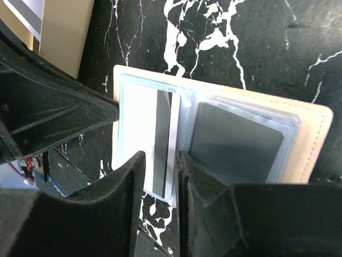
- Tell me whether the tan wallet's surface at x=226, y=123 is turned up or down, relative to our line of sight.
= down
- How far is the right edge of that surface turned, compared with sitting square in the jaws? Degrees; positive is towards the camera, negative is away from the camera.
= 37
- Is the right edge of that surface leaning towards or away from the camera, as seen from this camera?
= towards
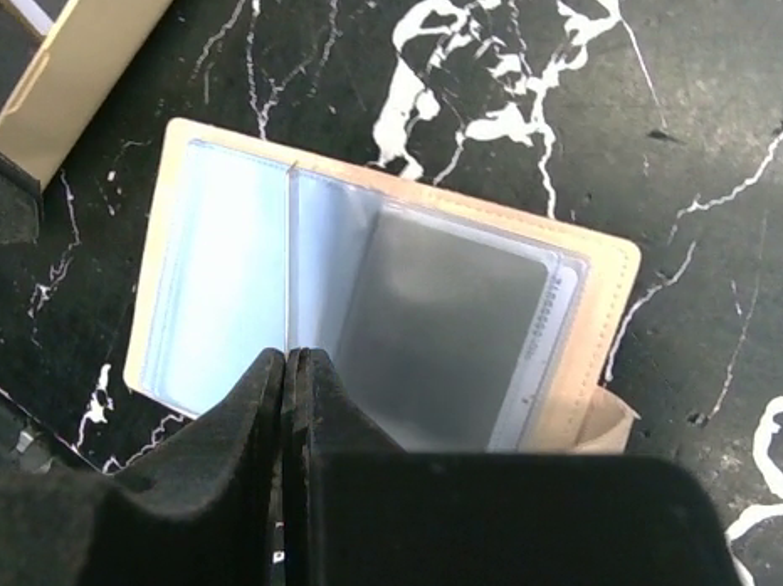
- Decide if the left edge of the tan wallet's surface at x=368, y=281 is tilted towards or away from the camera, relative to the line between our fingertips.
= away
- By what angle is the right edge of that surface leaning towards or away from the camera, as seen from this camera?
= 20° towards
